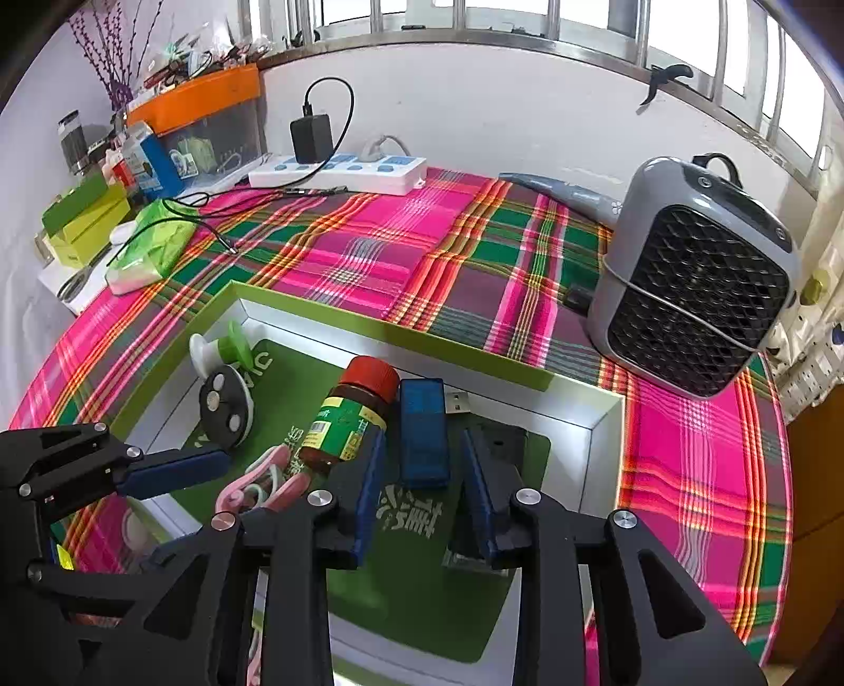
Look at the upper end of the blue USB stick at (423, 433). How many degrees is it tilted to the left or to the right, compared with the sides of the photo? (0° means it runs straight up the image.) 4° left
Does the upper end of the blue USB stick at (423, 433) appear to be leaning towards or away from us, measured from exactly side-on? away
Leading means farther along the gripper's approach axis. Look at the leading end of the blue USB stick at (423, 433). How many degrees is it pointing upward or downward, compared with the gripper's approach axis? 40° up
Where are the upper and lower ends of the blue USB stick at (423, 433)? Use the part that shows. (419, 378) and (427, 488)
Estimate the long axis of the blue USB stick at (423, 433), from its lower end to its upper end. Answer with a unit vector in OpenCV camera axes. (-0.06, -0.79, 0.61)
